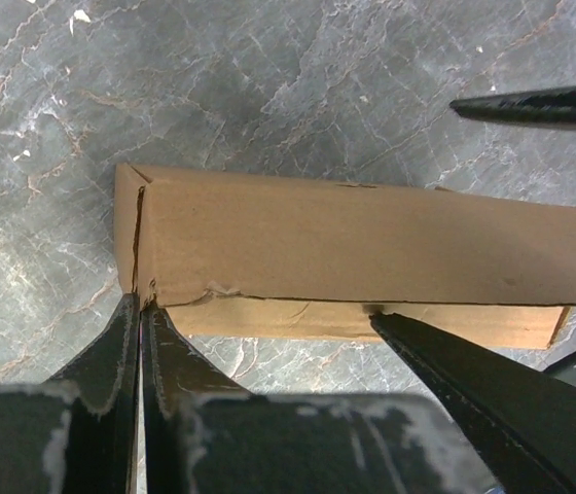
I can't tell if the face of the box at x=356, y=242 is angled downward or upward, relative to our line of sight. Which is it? Up.
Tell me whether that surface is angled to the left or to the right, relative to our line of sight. Right.
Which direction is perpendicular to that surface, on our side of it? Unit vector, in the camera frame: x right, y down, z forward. [0.35, -0.66, -0.66]
